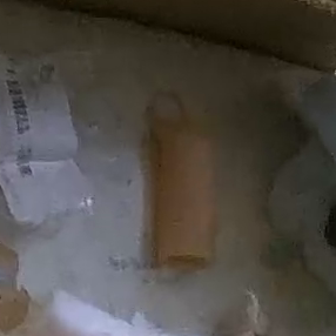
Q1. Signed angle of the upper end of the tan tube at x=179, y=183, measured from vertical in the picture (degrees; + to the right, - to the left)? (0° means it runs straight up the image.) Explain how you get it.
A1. Ends: upper x=177, y=95; lower x=178, y=272
Result: 0

